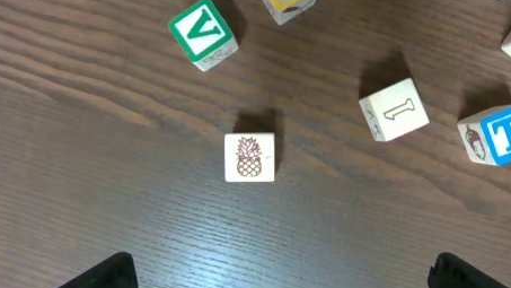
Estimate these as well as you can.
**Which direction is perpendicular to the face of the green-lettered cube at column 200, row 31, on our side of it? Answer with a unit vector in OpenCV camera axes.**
x=-0.07, y=0.02, z=-1.00

